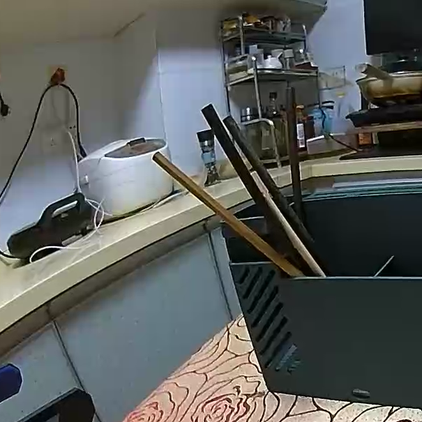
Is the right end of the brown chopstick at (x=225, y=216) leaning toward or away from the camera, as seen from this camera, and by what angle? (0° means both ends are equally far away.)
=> 2 degrees toward the camera
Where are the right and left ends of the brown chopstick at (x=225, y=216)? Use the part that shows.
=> (x=299, y=277) and (x=154, y=153)
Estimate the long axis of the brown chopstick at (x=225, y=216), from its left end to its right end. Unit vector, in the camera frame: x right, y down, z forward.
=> (0.77, 0.63, -0.07)
